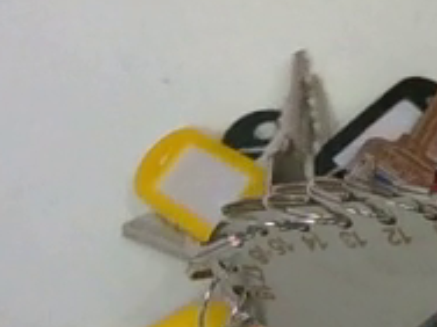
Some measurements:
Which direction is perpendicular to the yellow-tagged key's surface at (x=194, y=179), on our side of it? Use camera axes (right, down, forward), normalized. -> x=-0.38, y=-0.21, z=-0.90
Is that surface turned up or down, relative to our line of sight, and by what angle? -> 12 degrees up.
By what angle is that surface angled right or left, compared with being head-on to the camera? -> 24 degrees left.
